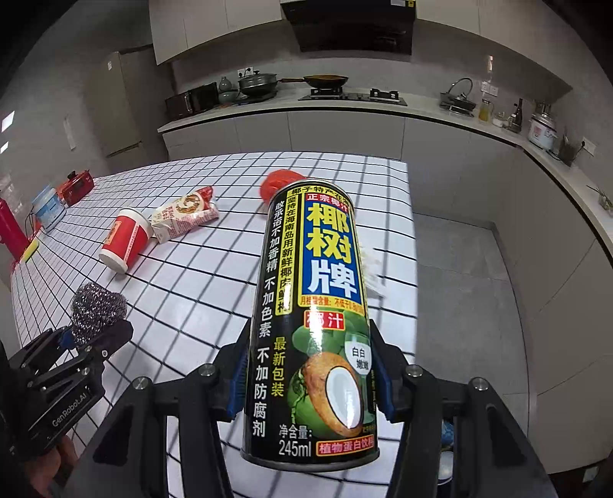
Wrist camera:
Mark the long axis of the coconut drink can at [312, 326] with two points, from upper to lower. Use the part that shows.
[313, 179] and [310, 471]
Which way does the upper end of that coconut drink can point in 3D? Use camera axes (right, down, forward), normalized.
(0.02, -0.81, 0.59)
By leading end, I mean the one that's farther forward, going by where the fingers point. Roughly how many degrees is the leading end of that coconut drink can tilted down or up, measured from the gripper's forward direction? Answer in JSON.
{"direction": "up", "degrees": 43}
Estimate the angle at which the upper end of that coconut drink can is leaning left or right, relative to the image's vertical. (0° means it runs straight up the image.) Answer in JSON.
{"direction": "right", "degrees": 1}
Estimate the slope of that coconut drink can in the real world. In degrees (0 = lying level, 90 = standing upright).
9 degrees
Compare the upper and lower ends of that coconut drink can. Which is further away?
Upper
